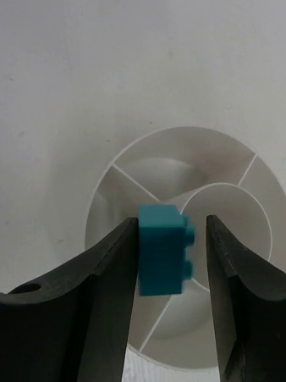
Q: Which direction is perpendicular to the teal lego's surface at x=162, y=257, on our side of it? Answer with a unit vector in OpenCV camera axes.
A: x=0.02, y=0.25, z=-0.97
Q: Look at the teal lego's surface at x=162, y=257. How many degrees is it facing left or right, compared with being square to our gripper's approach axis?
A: 10° right
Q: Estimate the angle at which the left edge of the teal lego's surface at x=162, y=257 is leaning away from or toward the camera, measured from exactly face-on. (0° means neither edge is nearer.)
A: 5° toward
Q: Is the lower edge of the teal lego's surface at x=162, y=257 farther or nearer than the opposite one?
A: farther
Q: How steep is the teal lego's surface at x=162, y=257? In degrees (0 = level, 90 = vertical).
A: 30°
